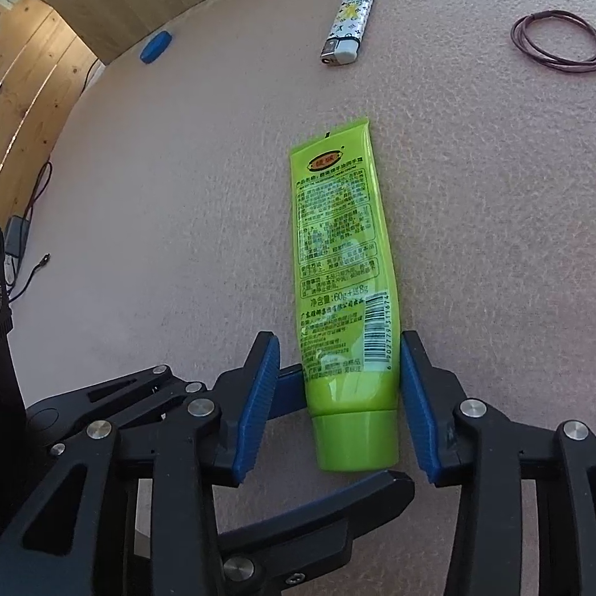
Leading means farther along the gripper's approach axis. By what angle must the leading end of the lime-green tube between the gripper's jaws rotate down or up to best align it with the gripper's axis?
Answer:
turn it 48 degrees down
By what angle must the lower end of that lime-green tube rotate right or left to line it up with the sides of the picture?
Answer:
turn it 5 degrees left
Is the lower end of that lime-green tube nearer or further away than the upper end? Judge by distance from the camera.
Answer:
nearer
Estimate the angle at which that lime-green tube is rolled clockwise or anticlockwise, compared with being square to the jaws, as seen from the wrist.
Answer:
5 degrees anticlockwise
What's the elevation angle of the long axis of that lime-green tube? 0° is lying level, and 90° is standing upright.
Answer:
5 degrees
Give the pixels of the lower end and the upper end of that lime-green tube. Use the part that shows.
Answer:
(358, 472) and (329, 121)
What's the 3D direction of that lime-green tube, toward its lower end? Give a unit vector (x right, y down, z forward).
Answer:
x=0.03, y=0.94, z=-0.34
